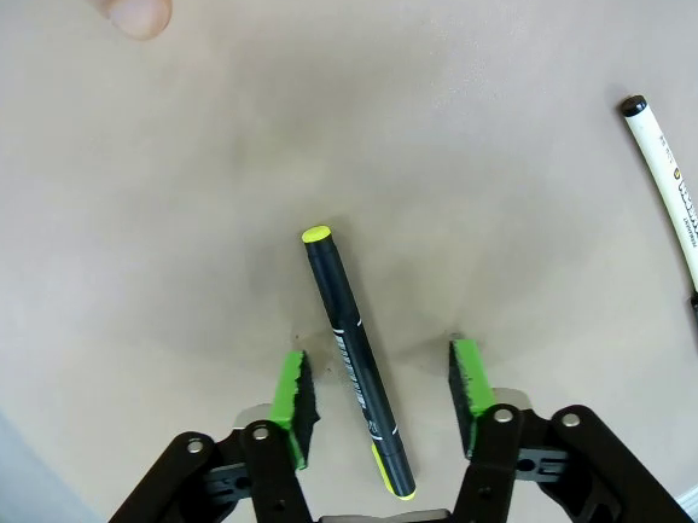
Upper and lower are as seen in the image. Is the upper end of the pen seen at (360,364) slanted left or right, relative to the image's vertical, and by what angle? left by 19°
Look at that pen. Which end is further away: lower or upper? lower
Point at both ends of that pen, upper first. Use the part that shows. (313,227) and (408,499)
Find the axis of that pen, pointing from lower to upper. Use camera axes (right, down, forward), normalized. (-0.28, -0.90, -0.34)
